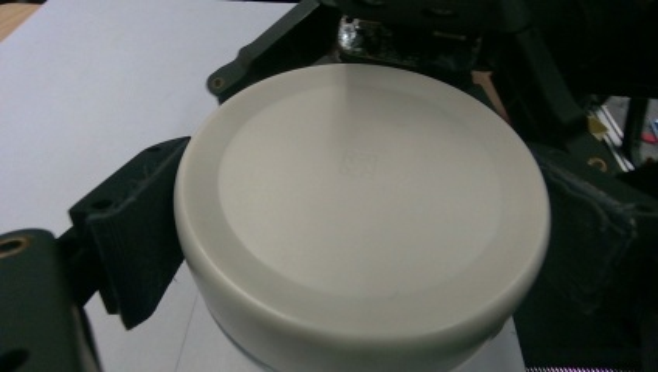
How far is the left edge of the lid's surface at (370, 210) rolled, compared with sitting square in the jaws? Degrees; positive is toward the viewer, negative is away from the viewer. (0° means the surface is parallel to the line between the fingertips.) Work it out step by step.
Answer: Normal (right, down, forward): (0.02, -0.58, -0.81)
Line between the fingertips: (1.00, 0.00, 0.00)
Result: 1
